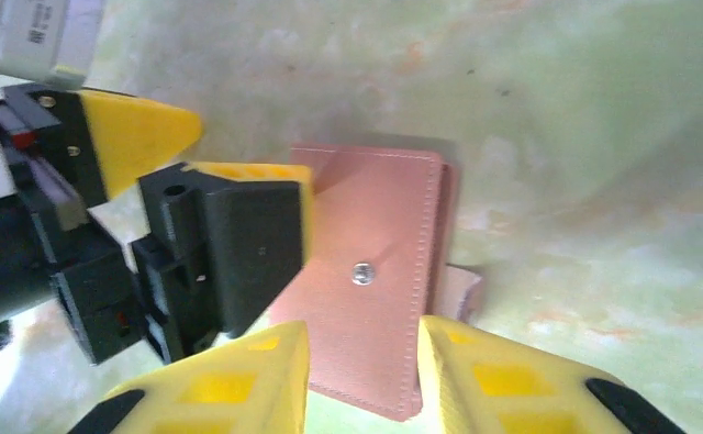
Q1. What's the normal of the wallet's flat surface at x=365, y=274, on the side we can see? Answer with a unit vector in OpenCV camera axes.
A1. [-0.47, 0.03, -0.88]

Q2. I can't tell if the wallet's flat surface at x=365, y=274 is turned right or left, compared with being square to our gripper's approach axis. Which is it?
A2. Left

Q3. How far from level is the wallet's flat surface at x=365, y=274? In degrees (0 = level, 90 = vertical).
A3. 1°

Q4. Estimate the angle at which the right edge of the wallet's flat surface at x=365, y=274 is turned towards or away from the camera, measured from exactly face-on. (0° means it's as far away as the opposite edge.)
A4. 26° towards the camera

